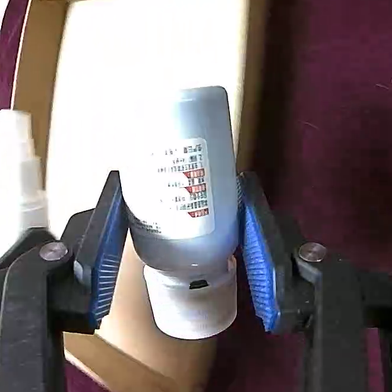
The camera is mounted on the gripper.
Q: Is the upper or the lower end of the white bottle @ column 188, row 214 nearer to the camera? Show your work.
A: Ends: lower column 198, row 338; upper column 178, row 88
Axis, upper to lower (right, down, forward): x=0.06, y=0.90, z=0.44
Result: upper
